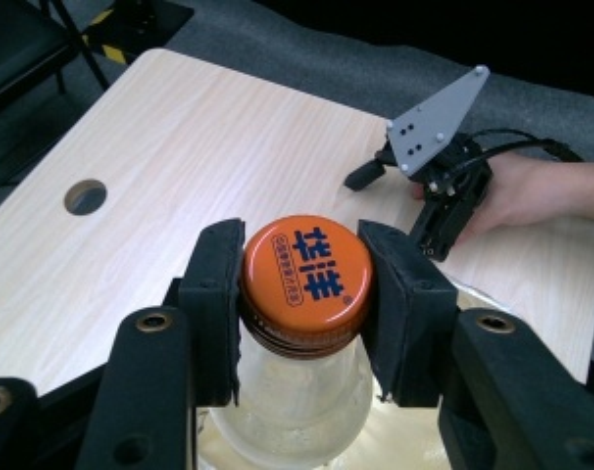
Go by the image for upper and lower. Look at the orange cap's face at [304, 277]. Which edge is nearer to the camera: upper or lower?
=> lower
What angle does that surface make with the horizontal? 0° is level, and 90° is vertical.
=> 5 deg
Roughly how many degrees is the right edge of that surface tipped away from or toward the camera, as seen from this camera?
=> away by 5 deg
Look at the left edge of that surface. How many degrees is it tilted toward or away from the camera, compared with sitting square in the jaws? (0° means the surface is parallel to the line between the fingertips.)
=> 0 deg
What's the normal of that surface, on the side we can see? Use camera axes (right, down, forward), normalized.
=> (0.06, -0.55, -0.84)
